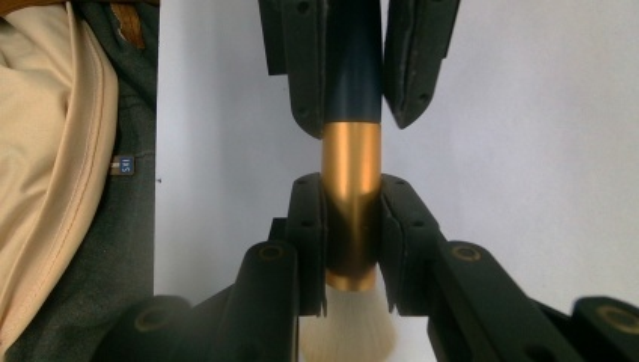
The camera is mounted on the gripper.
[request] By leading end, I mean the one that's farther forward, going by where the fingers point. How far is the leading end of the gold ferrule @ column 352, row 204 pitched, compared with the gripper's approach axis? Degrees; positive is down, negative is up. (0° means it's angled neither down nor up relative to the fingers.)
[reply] -72
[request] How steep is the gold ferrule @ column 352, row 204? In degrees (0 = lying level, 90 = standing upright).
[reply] 3°.
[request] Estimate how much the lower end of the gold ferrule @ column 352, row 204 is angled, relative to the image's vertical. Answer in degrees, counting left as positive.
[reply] 1
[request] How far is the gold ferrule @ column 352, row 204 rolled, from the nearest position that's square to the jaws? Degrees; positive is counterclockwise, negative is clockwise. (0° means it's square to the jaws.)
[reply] 0
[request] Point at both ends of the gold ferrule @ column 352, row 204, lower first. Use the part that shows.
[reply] column 351, row 289 and column 353, row 122
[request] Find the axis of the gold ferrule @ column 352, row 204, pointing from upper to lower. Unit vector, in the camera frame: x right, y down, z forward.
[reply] [-0.01, 1.00, 0.01]
